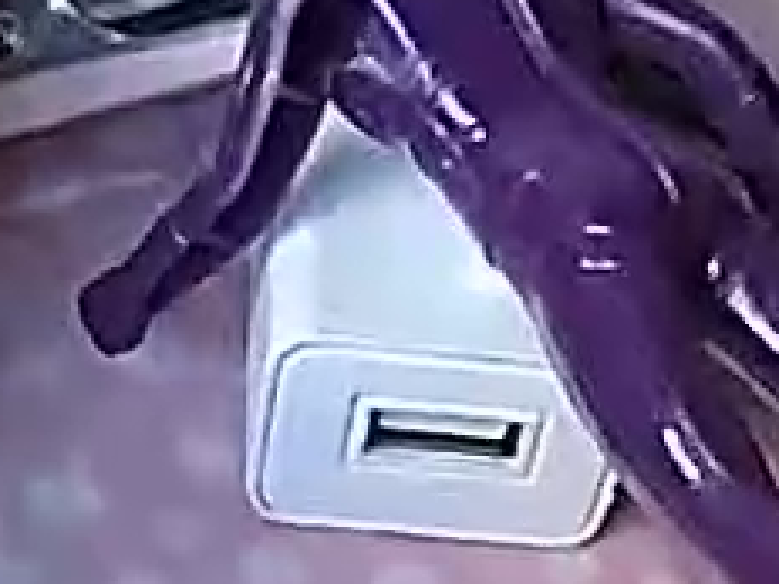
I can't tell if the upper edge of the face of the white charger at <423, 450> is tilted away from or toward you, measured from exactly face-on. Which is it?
Toward.
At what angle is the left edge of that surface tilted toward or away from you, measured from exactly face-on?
Toward by 4 deg.
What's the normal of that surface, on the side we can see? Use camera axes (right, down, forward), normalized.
x=0.04, y=0.52, z=-0.85
